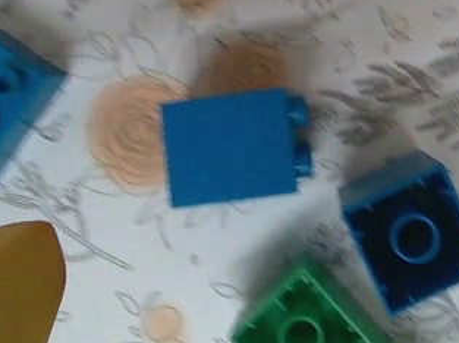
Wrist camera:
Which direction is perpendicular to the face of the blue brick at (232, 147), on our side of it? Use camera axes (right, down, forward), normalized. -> [-0.15, 0.15, -0.98]
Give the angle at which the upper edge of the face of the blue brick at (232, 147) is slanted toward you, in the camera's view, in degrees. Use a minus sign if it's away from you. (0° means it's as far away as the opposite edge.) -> 6
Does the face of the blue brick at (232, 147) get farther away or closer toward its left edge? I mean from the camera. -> farther away
